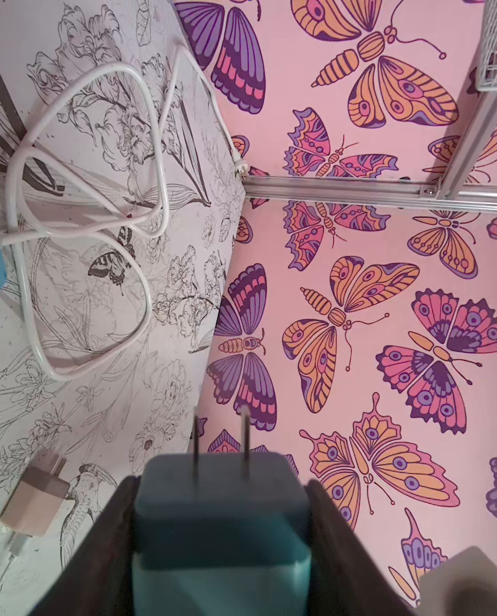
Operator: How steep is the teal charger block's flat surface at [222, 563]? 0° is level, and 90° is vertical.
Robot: 69°
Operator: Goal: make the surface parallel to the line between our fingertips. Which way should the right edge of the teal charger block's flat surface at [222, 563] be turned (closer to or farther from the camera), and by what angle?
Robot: 0°
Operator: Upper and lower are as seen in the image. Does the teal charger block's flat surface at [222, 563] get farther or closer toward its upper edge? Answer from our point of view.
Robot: closer
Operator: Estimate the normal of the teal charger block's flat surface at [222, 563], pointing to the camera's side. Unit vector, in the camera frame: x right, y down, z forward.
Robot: [0.07, 0.19, -0.98]
